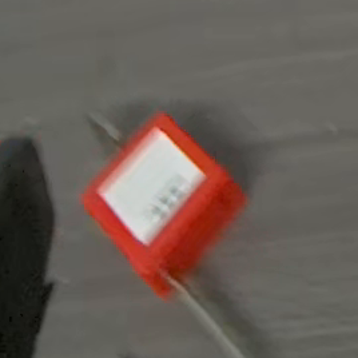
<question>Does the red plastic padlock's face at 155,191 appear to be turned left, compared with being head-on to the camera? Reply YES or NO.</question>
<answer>YES</answer>
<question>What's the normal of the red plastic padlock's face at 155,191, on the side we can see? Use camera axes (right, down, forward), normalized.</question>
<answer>[-0.45, -0.45, -0.77]</answer>
